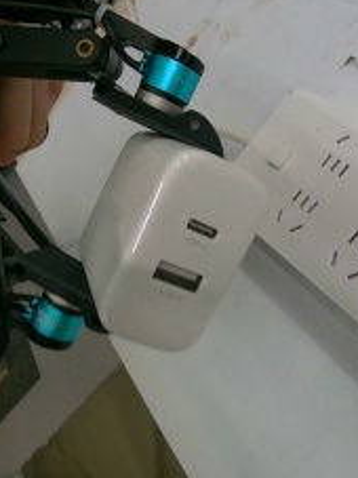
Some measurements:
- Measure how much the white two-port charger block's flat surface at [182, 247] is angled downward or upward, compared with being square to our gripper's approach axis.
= 1 degree downward
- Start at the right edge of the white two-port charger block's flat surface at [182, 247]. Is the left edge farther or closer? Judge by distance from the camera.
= Closer
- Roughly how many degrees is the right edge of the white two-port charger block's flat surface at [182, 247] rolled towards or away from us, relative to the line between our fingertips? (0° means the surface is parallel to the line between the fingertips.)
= 16 degrees away from us
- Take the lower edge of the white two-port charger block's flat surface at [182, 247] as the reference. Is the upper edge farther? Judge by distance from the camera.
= Nope
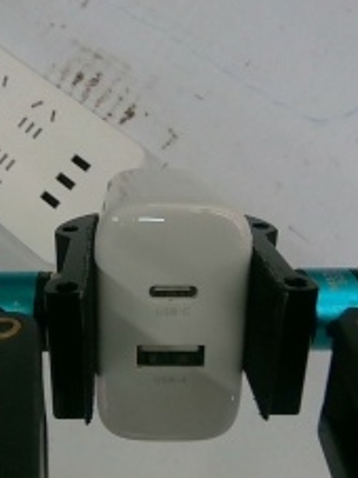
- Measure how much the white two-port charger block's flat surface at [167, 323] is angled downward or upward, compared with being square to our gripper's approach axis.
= 4 degrees upward
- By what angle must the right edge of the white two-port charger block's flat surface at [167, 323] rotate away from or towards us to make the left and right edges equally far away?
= Turn it 7 degrees towards us
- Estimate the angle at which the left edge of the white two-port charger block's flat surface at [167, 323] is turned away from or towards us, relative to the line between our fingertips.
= 0 degrees
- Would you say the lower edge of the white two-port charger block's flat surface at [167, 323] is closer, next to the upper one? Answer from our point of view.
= Nope
